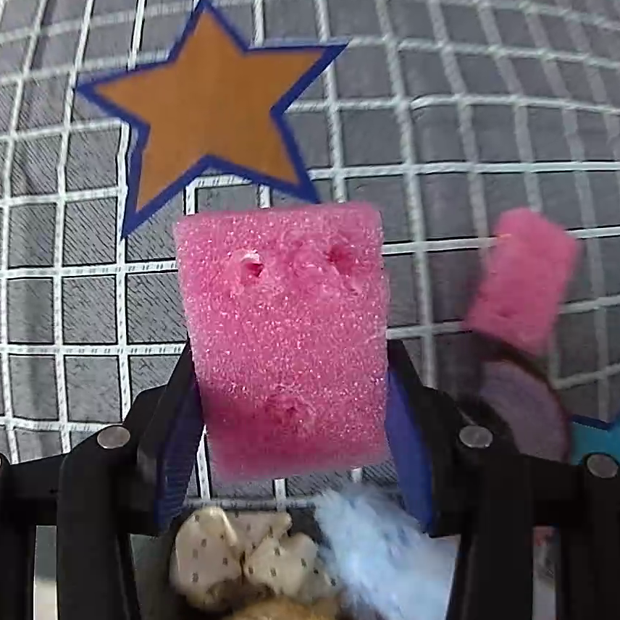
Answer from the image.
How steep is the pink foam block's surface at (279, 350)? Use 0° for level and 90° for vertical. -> 18 deg
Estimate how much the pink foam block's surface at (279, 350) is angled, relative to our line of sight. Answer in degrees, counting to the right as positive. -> 5
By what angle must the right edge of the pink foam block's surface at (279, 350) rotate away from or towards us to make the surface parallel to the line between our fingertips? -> Turn it towards us by 5 deg
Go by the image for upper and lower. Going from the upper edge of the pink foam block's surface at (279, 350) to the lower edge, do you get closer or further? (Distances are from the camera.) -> Further
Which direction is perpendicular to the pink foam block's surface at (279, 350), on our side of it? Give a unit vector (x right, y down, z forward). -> (0.14, 0.26, -0.96)
